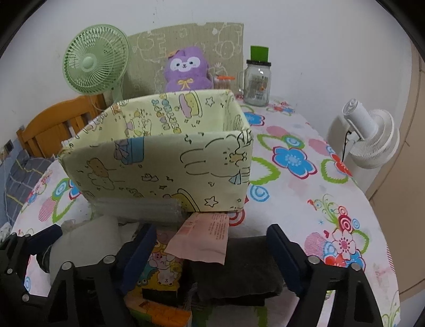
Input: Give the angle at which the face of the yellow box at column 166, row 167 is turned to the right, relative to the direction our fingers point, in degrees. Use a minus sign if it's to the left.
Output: 3
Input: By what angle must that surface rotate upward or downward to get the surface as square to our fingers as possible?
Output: Turn it 31° up
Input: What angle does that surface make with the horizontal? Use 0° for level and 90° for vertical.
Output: 90°
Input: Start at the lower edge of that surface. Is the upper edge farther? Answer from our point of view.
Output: No
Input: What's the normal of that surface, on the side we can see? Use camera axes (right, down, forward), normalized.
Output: (0.05, 0.63, -0.78)
